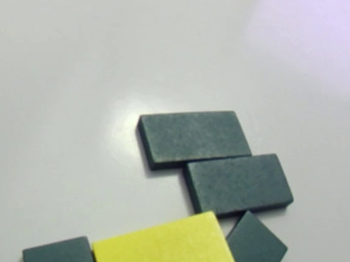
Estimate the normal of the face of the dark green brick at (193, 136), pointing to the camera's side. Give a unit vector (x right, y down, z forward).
[0.29, -0.55, -0.79]
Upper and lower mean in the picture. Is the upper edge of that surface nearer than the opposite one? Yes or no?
No.
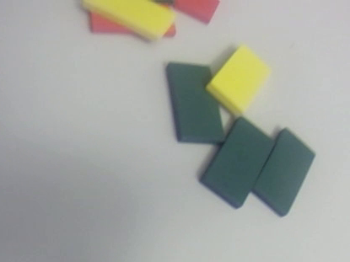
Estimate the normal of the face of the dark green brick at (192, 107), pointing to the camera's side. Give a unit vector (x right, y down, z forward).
[0.27, -0.43, -0.86]
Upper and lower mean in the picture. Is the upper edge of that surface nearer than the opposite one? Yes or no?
No.
